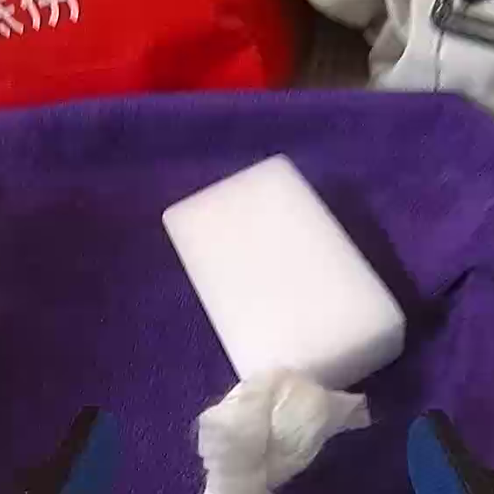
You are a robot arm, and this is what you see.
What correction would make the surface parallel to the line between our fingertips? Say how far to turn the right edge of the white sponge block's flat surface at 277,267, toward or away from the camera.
Turn it 14° away from the camera.

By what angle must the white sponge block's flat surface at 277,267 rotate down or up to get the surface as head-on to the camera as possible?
Turn it 34° down.

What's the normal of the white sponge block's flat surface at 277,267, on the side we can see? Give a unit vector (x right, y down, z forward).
(-0.26, -0.57, -0.78)

